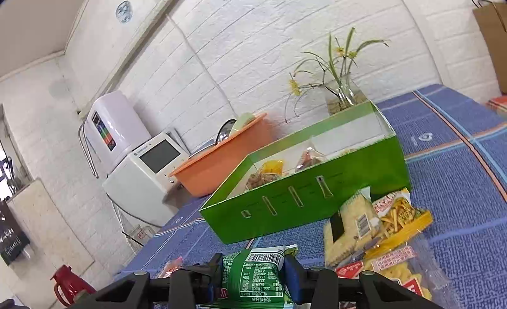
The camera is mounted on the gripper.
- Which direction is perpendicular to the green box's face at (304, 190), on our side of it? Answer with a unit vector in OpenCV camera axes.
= [-0.32, 0.40, -0.86]
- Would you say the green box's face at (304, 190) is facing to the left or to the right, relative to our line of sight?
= Left.
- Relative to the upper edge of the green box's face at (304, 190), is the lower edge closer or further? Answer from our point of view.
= Further.
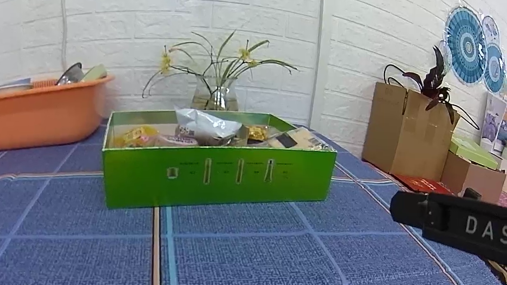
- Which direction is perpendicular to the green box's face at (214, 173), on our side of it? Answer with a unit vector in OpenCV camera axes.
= [0.36, 0.31, -0.88]
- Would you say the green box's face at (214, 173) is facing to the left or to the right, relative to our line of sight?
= Right.
